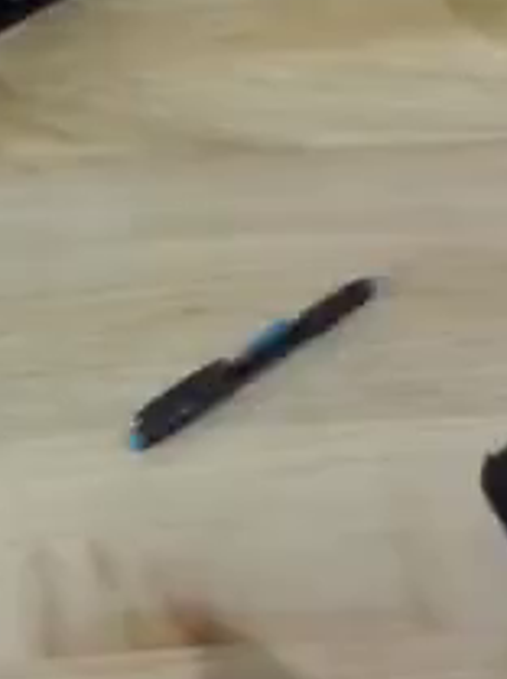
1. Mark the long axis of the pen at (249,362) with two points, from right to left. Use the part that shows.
(377,283) and (126,439)
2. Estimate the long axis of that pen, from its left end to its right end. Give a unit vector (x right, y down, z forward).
[0.77, -0.49, 0.41]
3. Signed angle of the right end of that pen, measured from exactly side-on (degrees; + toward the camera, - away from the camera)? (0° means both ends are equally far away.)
-24
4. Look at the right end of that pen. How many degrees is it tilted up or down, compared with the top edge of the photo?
32° up
